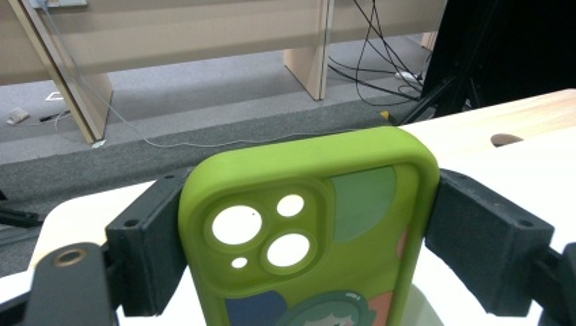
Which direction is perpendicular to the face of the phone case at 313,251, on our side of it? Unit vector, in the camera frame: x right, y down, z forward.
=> (0.20, 0.42, -0.89)
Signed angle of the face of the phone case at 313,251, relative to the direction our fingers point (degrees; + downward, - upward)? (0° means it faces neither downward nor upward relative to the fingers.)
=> 7
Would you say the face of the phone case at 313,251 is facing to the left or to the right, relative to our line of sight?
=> Right
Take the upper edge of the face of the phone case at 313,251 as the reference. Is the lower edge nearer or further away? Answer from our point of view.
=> Further away
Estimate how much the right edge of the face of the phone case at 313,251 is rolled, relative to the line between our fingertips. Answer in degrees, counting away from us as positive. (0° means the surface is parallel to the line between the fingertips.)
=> 11
